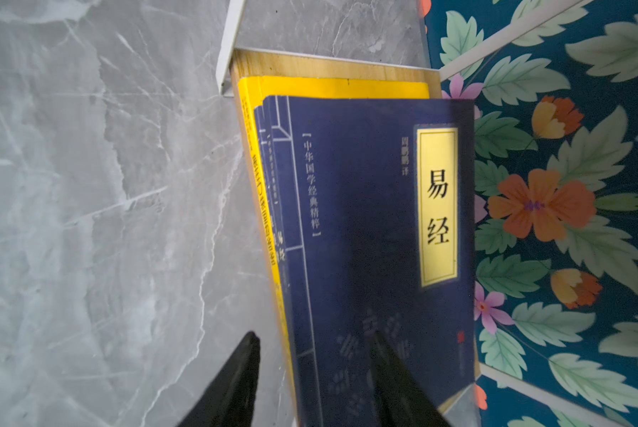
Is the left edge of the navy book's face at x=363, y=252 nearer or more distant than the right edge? Nearer.
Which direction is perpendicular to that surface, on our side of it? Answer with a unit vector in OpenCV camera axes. x=0.42, y=0.04, z=-0.91
